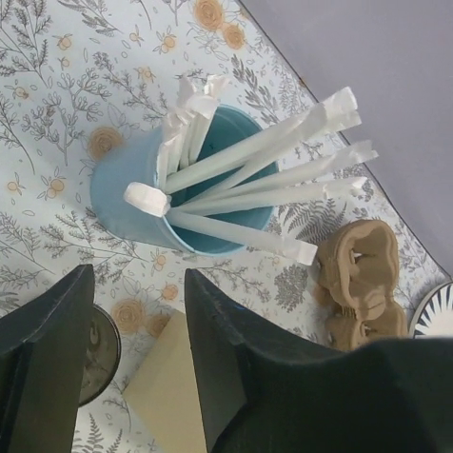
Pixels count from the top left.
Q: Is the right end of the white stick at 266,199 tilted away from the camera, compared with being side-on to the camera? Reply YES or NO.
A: NO
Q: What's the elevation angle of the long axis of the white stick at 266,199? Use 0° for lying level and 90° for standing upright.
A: 62°
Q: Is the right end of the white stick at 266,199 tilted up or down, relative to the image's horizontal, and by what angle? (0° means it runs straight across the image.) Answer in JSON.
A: {"direction": "up", "degrees": 8}
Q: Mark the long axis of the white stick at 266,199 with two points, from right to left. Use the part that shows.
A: 366,184 and 179,211
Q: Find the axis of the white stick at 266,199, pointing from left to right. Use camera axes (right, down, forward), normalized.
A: (0.88, -0.09, -0.46)
